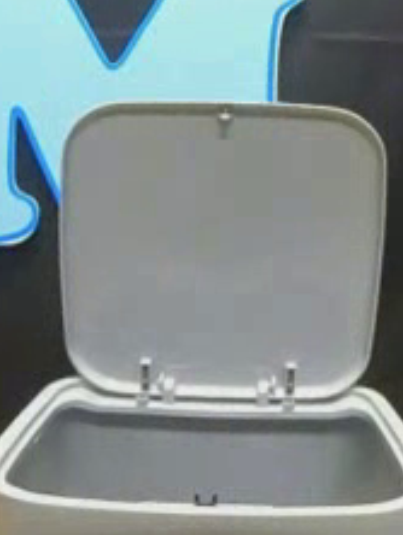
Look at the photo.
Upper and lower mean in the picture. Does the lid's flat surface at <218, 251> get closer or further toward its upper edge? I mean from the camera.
closer
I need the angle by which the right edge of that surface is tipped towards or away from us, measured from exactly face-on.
2 degrees towards
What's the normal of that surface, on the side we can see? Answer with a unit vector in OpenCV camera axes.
x=-0.06, y=0.25, z=-0.97
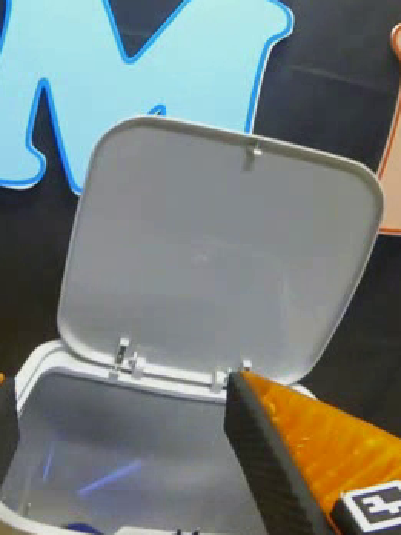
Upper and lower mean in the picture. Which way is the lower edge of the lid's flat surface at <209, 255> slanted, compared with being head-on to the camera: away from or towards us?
away
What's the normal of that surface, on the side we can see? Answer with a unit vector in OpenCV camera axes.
x=0.02, y=0.44, z=-0.90
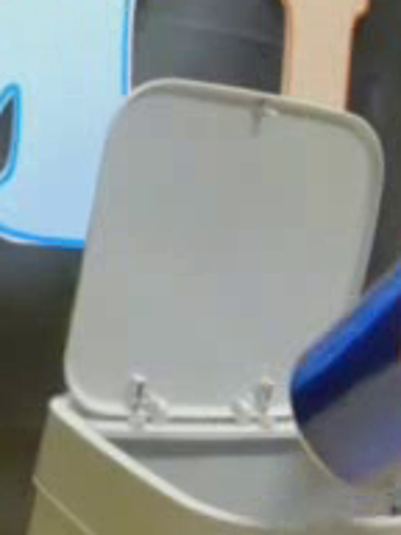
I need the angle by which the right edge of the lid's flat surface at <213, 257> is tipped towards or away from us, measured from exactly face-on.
36 degrees away
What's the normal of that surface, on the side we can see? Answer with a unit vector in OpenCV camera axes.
x=0.58, y=0.12, z=-0.81
